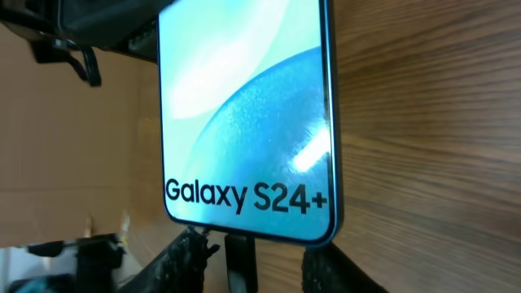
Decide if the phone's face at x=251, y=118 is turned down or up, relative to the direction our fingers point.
up
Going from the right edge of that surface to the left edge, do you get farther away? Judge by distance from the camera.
yes
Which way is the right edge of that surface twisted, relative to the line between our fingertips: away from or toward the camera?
toward the camera
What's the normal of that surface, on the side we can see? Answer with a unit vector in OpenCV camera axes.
x=-0.53, y=-0.01, z=-0.85
